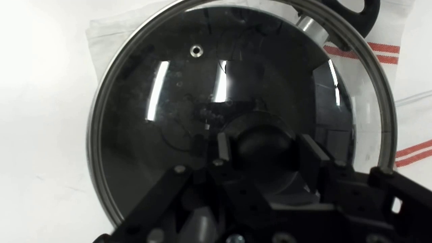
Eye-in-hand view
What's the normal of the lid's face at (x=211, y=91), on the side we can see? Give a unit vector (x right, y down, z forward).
[0.05, 0.07, -1.00]

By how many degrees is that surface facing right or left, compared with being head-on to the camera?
2 degrees right

